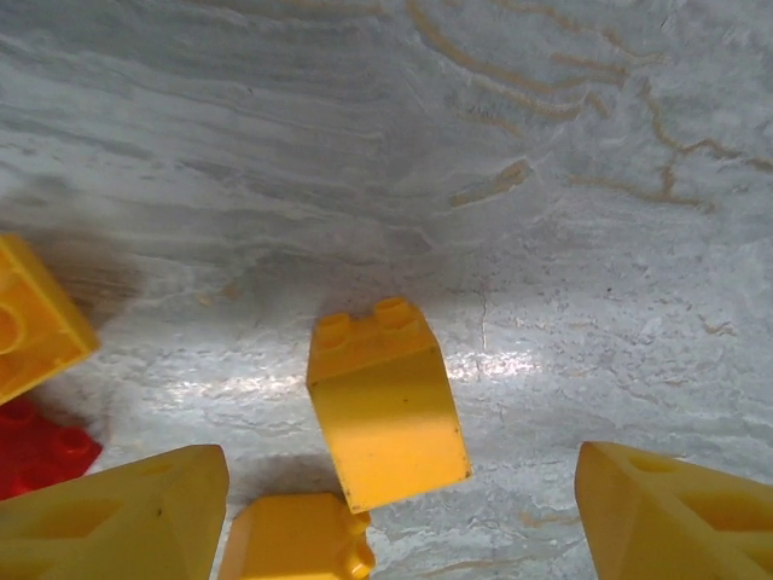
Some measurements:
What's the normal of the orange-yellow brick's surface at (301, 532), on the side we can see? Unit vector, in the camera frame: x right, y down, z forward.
x=0.00, y=-0.96, z=-0.28

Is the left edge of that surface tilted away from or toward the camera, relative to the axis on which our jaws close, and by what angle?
1 degree toward the camera

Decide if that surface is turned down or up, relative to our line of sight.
up

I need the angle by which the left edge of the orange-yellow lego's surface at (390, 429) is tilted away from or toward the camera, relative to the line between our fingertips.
5 degrees toward the camera

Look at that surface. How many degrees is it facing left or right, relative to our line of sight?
5 degrees right

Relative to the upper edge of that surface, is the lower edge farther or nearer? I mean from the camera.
farther

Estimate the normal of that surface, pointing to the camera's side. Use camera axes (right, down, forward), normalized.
x=0.06, y=0.27, z=-0.96

